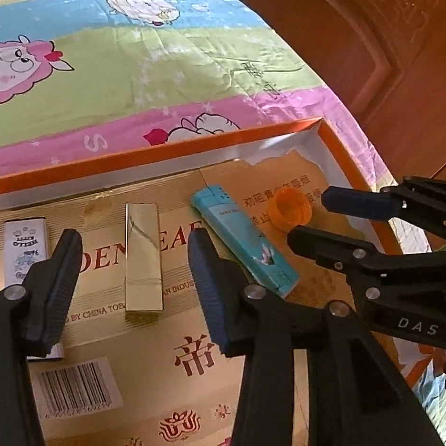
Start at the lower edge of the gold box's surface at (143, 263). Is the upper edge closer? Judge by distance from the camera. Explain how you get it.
Normal (right, down, forward): x=0.36, y=-0.47, z=-0.81
Result: No

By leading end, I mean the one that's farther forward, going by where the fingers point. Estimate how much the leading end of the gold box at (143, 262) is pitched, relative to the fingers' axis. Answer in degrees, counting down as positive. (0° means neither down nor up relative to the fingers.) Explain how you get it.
Ends: upper (141, 203); lower (144, 321)
Axis, lower to upper (right, down, forward): x=-0.17, y=-0.89, z=0.43
Fingers: x=-0.28, y=-0.46, z=0.84
Result: -35

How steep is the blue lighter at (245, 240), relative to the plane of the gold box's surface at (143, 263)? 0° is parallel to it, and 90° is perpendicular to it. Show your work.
Ends: lower (290, 292); upper (199, 189)
Axis, upper to lower (right, down, forward): x=0.66, y=0.74, z=-0.16
Other normal: x=0.36, y=-0.47, z=-0.81
Result: 1 degree

